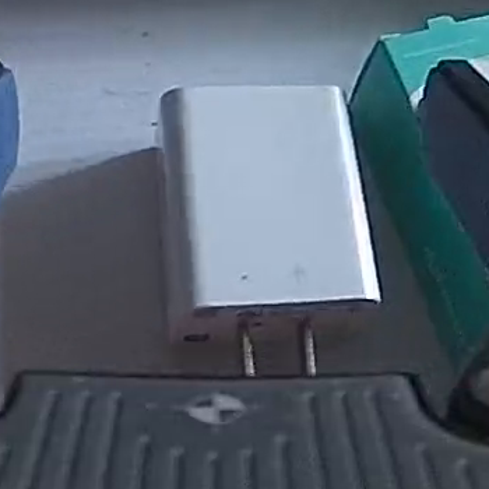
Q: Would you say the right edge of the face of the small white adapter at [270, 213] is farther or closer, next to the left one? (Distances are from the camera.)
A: Farther.
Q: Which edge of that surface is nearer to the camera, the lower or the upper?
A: The lower edge.
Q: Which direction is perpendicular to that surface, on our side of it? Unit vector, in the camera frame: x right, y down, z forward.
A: x=0.16, y=-0.37, z=-0.92
